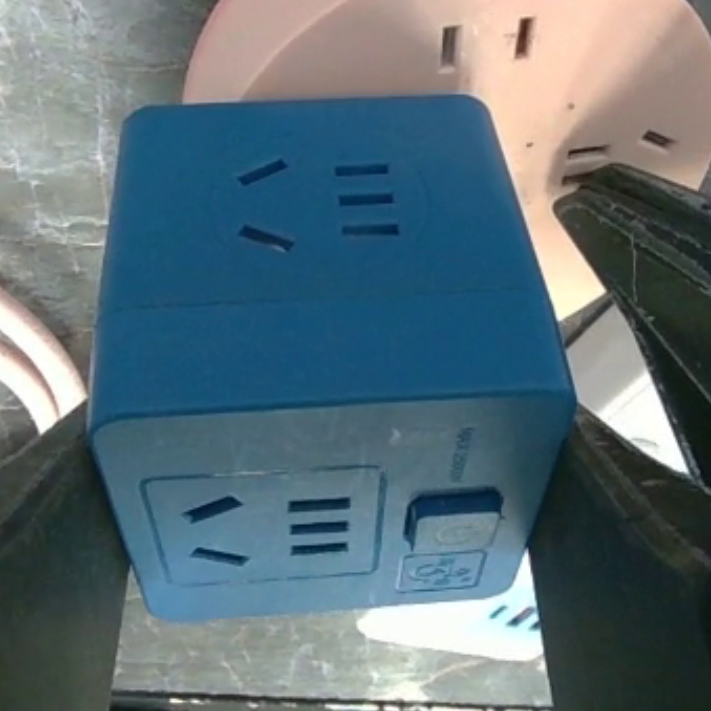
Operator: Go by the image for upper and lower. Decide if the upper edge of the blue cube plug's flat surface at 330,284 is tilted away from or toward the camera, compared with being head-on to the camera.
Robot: Away from the camera.
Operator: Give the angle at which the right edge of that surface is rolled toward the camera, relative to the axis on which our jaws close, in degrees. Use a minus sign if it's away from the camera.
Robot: -2
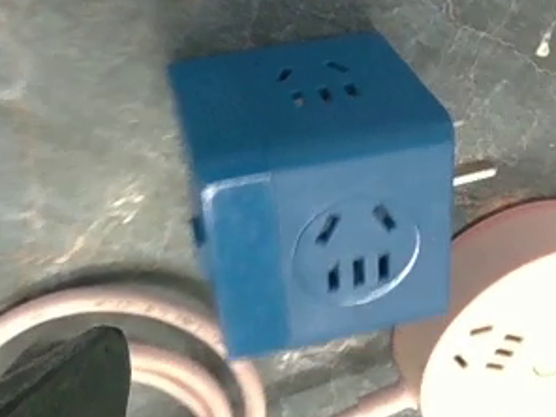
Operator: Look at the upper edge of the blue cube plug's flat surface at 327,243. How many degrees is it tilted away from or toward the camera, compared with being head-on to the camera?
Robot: Toward the camera by 32°.
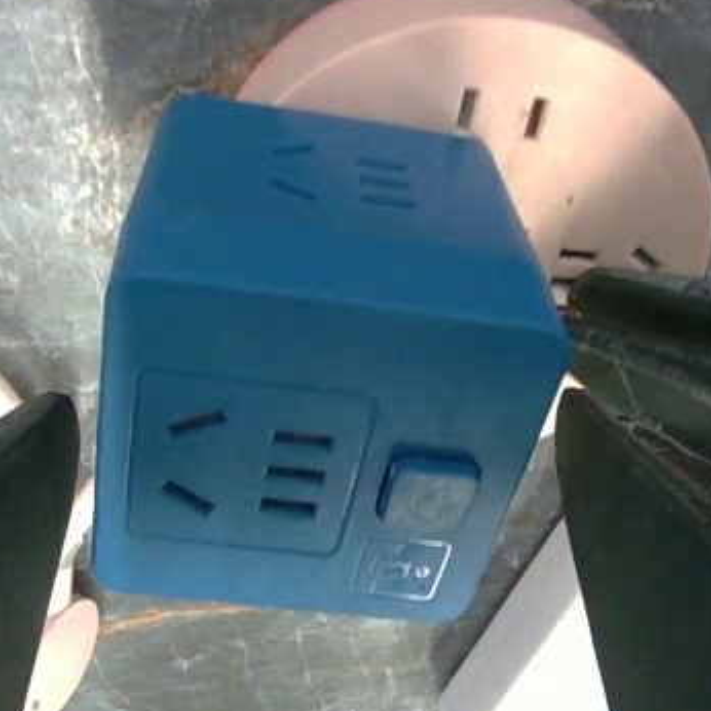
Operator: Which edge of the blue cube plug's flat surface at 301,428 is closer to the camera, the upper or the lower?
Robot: The upper edge.
